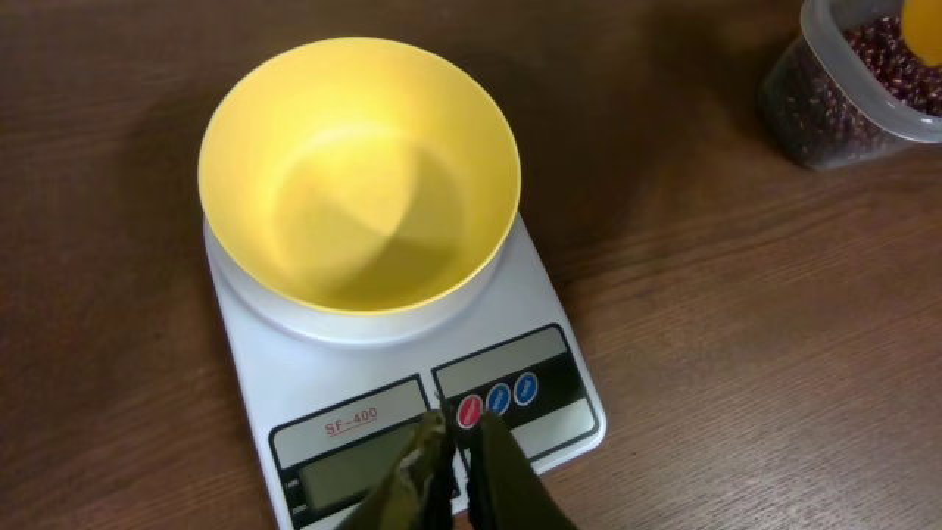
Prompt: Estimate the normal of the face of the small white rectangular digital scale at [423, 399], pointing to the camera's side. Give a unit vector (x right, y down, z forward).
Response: x=0.20, y=-0.25, z=-0.95

